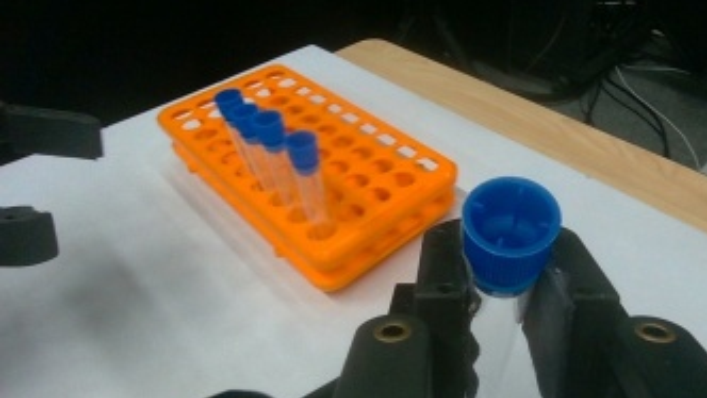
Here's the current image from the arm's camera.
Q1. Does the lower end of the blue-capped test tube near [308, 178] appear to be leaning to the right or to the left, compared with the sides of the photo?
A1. right

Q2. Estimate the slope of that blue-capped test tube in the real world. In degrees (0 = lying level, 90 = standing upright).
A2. 84 degrees

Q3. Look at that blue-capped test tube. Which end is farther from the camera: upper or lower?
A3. lower

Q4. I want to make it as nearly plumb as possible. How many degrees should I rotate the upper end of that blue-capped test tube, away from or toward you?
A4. turn it 5 degrees away from me

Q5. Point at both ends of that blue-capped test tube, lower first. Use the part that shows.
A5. [317, 224] and [299, 132]

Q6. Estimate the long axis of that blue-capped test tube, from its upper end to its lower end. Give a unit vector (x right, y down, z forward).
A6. [0.07, 0.71, 0.70]

